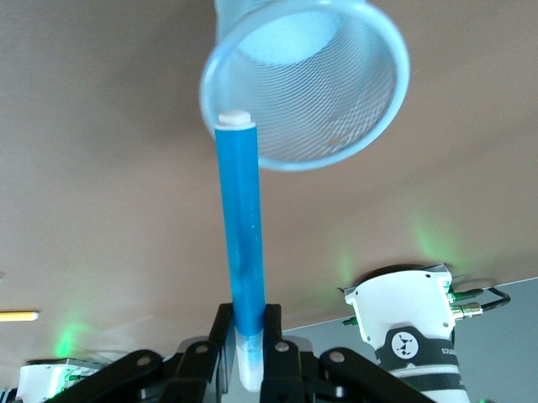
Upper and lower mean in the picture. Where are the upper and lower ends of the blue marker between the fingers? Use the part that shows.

(235, 111) and (253, 391)

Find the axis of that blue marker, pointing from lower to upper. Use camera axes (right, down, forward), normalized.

x=-0.02, y=-0.91, z=-0.41

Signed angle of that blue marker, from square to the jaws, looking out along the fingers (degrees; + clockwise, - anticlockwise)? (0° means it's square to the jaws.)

-1

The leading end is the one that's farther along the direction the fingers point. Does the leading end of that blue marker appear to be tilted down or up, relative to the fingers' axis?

down

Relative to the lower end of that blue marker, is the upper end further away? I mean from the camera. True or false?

false

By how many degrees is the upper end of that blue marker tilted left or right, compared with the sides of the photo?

4° left

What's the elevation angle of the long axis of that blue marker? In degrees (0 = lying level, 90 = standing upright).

30°

